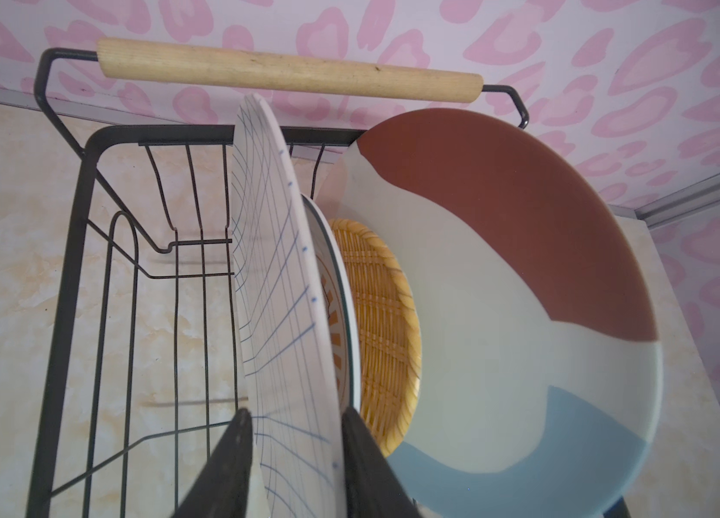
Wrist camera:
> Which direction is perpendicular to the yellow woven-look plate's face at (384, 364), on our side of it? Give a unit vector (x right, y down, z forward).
(-0.81, -0.11, -0.57)
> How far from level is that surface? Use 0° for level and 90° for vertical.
77 deg
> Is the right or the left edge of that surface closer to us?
The right edge
